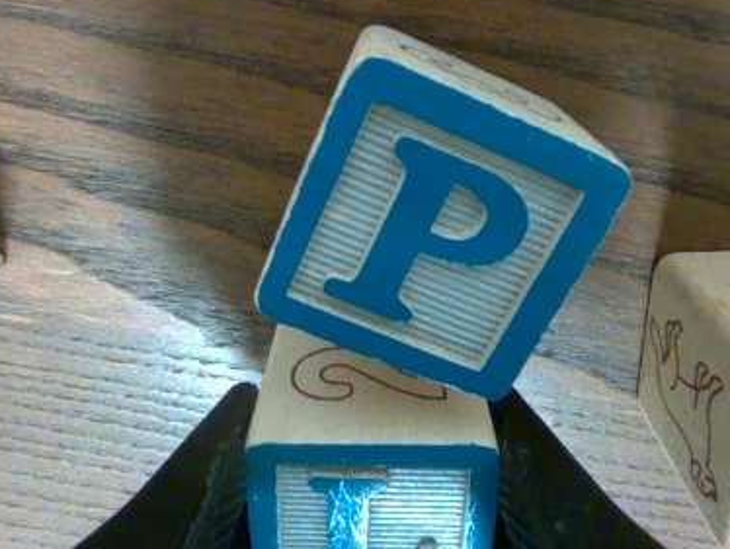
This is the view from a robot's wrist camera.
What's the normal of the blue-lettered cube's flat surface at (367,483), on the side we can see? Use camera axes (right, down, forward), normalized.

[0.02, 0.32, -0.95]

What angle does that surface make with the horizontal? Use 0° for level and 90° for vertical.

9°

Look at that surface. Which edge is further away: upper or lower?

the lower edge

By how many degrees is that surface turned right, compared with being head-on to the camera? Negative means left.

1

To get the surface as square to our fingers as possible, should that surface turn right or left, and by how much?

turn it left by 1°

